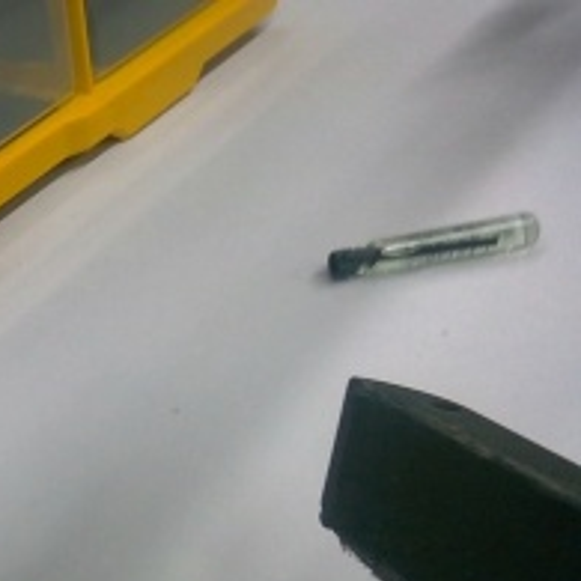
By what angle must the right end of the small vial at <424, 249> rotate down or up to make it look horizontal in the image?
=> Turn it 10° down.
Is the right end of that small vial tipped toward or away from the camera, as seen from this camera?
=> Away.
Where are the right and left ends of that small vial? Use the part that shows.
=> <538, 228> and <328, 266>
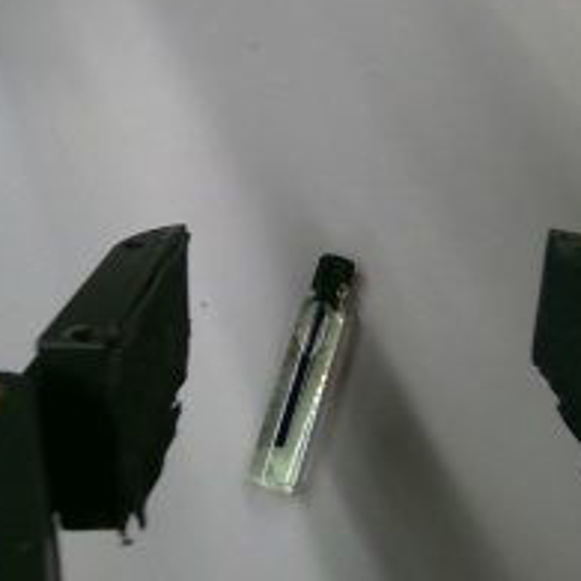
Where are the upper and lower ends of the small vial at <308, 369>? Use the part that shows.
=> <342, 257> and <272, 490>
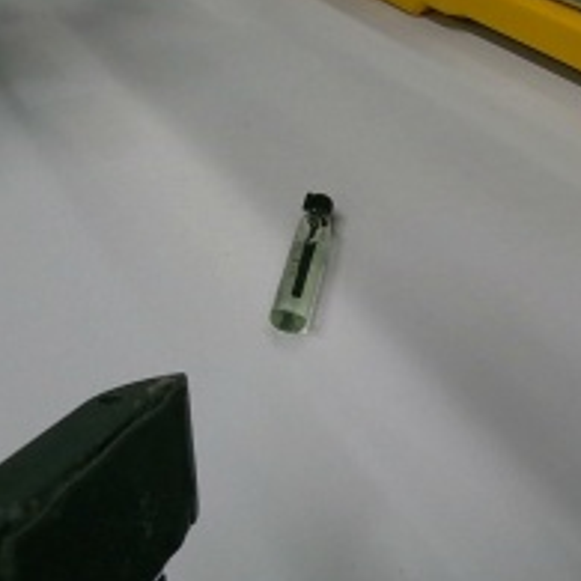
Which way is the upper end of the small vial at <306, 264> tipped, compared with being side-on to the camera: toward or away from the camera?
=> Away.
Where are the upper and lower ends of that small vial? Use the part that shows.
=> <325, 195> and <287, 332>
